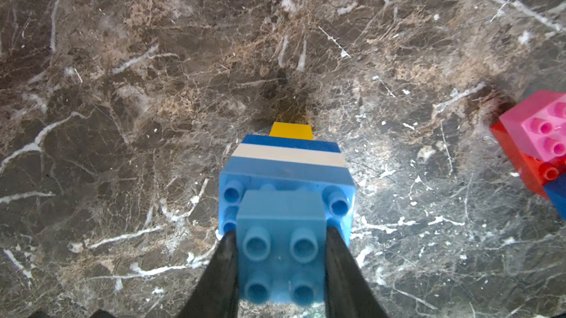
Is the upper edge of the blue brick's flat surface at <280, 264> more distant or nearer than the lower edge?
Nearer

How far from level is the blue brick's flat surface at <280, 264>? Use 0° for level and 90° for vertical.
8 degrees

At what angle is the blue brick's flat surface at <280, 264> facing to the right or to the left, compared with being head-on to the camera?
Left by 1 degree

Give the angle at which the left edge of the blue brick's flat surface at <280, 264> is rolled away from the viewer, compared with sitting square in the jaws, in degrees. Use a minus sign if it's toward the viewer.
0

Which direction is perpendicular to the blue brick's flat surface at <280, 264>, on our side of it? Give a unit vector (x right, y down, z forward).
[0.00, 0.26, -0.97]

